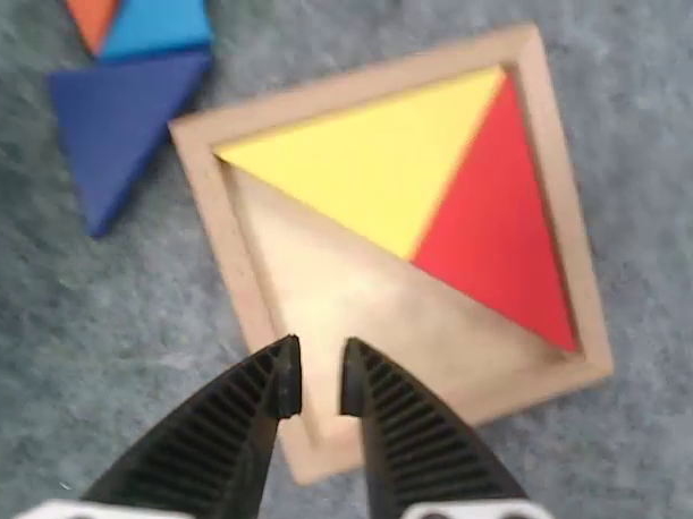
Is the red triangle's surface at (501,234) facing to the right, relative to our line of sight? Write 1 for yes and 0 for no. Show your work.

Normal (right, down, forward): [0.15, 0.10, -0.98]
Result: 1

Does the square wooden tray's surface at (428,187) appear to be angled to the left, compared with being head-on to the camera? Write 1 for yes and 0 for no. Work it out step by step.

Normal (right, down, forward): [0.17, 0.09, -0.98]
Result: 0

